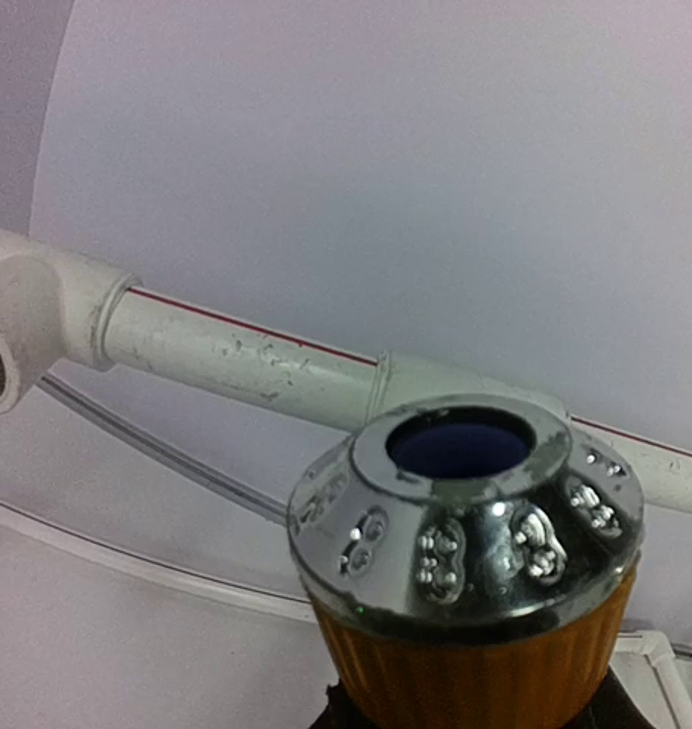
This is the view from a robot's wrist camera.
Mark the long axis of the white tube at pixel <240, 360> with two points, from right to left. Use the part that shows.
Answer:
<370, 400> and <110, 318>
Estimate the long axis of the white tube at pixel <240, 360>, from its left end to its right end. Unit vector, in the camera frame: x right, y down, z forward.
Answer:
(0.96, 0.29, 0.05)
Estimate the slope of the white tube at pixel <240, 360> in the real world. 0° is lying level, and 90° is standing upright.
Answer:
0°
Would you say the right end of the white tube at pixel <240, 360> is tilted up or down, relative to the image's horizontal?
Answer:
down
